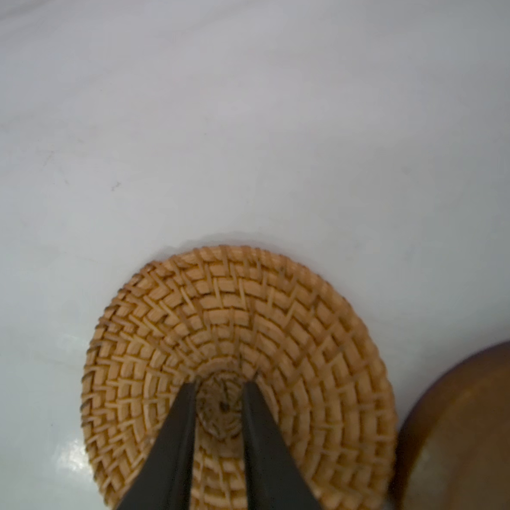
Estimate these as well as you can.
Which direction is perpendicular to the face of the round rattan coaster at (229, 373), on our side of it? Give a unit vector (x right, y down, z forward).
x=-0.05, y=-0.04, z=-1.00
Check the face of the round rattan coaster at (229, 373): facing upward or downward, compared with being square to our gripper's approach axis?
upward
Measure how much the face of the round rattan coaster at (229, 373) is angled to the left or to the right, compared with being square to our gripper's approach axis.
to the left by 11 deg
